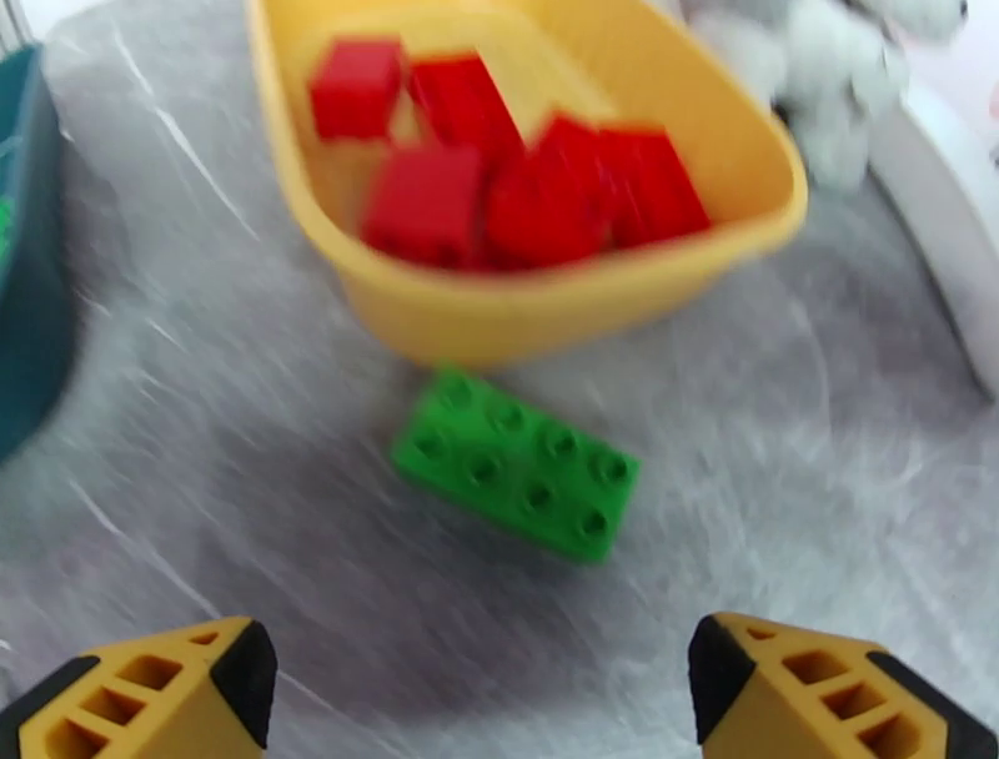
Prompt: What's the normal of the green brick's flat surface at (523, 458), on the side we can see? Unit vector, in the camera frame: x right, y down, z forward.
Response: x=0.15, y=-0.37, z=-0.92

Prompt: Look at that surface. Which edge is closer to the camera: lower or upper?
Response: lower

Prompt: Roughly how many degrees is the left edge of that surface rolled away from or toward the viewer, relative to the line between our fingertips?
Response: 6° toward

